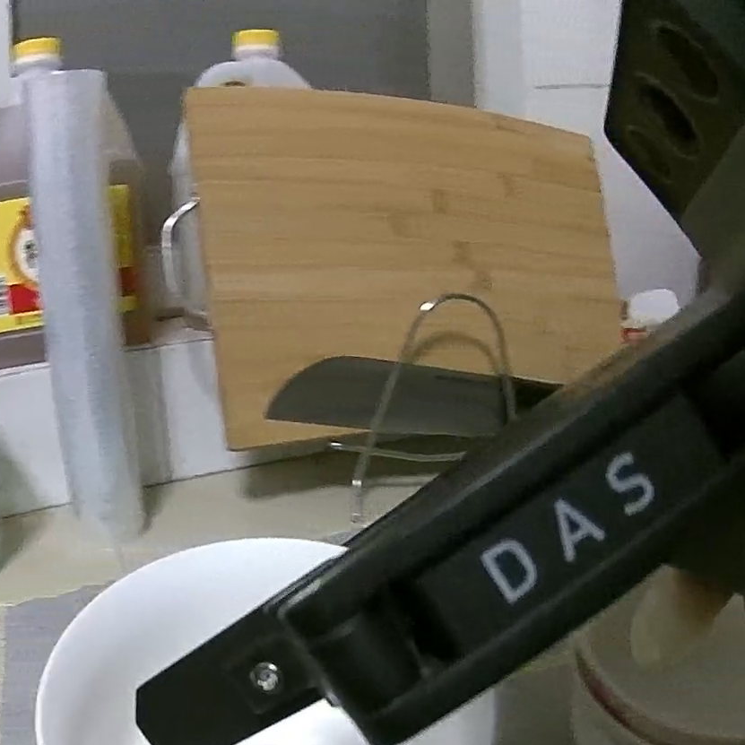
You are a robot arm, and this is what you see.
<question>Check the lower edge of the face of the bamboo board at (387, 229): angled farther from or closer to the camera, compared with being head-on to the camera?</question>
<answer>Closer.</answer>
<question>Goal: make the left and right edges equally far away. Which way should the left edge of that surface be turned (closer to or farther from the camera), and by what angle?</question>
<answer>Turn it 29° farther from the camera.</answer>
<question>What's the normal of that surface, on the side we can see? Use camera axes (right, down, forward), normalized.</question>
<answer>(0.45, -0.08, -0.89)</answer>
